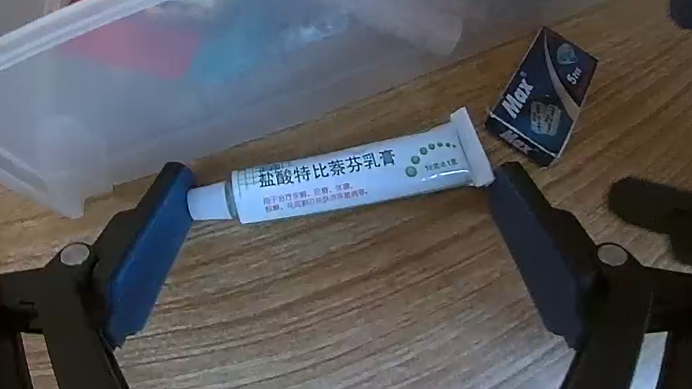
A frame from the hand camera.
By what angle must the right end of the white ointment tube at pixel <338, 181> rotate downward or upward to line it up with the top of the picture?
Turn it 11° downward
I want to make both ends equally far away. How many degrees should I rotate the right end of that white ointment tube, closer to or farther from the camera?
Turn it 4° closer to the camera
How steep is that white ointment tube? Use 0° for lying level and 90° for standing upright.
0°
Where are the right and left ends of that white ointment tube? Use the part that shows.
<486, 147> and <187, 203>
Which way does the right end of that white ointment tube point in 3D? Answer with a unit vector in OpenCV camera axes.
x=0.98, y=-0.19, z=0.07
